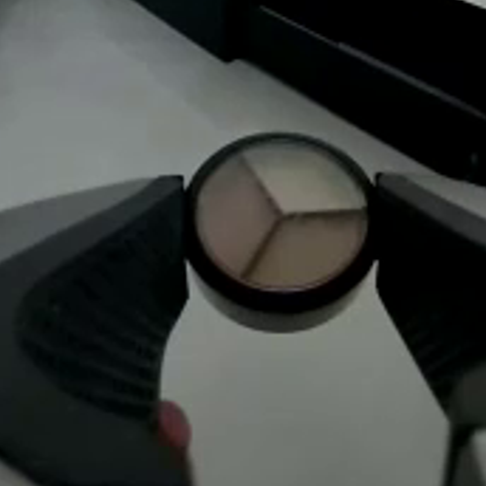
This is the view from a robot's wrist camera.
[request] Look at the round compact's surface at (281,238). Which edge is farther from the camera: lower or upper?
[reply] Upper
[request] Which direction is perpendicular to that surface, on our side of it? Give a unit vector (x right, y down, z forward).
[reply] x=-0.19, y=-0.24, z=-0.95
